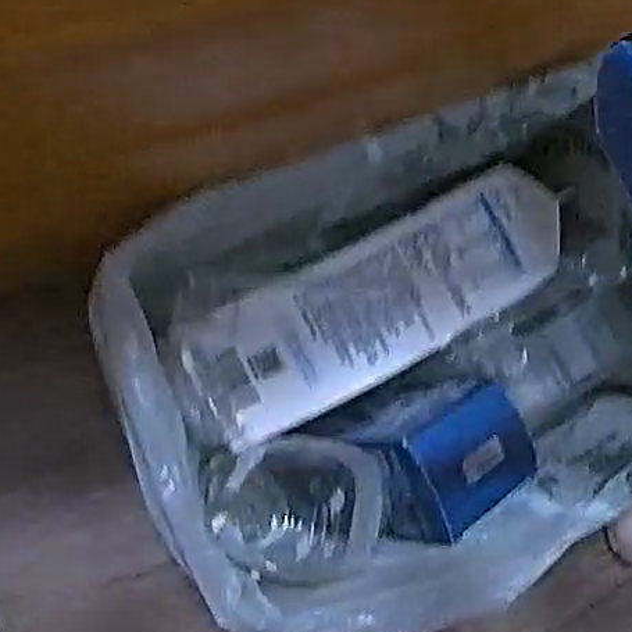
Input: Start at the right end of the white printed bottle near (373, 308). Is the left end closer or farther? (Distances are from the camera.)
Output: closer
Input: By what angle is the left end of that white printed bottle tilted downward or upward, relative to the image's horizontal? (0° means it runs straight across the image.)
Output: down by 30 degrees
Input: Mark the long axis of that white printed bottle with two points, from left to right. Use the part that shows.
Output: (186, 407) and (551, 192)
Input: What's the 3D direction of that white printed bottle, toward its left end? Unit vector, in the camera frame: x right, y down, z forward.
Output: (-0.84, 0.49, -0.26)
